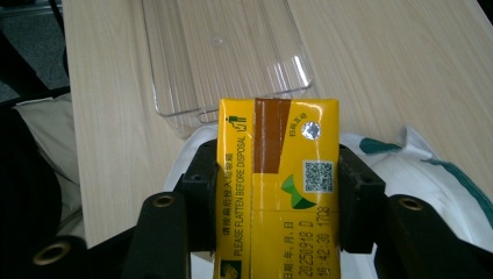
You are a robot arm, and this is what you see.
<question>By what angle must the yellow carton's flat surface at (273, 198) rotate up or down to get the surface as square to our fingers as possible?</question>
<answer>turn it 21° down</answer>
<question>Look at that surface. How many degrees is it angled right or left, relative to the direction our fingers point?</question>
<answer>1° left</answer>
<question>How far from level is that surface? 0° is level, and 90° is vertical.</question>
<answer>14°</answer>
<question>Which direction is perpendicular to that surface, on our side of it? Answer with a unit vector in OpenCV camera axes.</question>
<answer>x=-0.01, y=-0.05, z=-1.00</answer>
